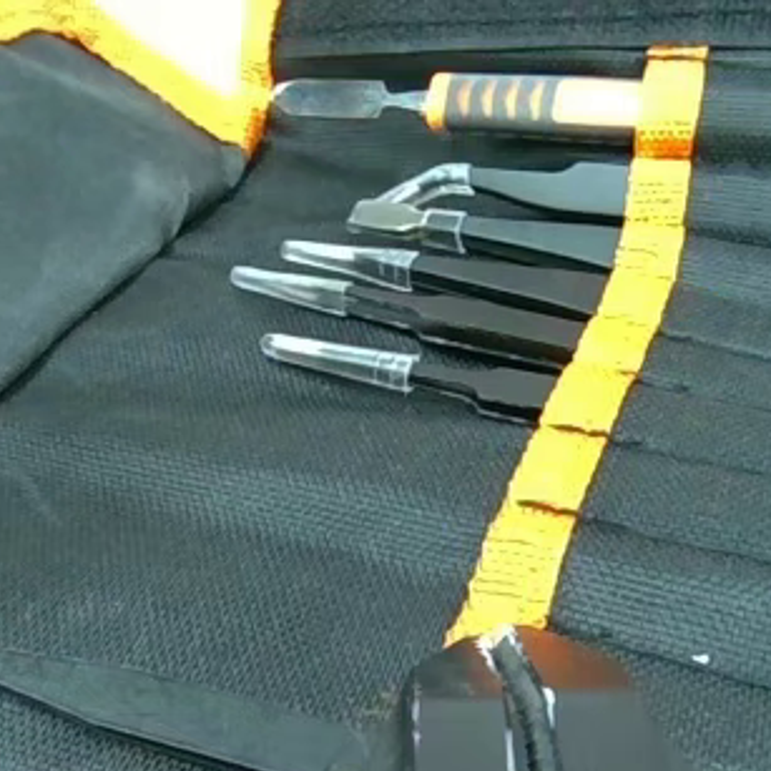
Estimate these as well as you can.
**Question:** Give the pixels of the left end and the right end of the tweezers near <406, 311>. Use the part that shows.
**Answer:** <231, 276> and <577, 347>

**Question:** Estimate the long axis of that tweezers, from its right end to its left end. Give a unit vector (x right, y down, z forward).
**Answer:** x=-0.87, y=-0.20, z=0.45

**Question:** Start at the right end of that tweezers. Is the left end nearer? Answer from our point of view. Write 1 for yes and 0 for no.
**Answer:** 0

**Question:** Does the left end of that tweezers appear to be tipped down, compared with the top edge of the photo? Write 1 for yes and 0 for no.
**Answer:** 0

